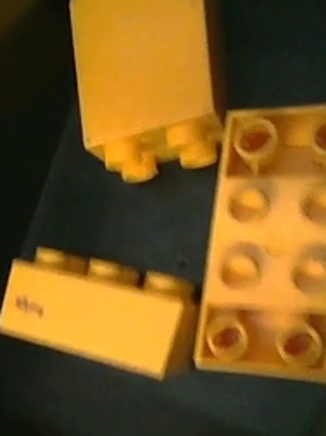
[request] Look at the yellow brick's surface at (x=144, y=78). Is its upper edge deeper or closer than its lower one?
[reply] deeper
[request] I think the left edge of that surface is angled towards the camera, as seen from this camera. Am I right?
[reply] no
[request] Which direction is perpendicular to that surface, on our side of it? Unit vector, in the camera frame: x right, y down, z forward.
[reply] (-0.20, -0.13, -0.97)
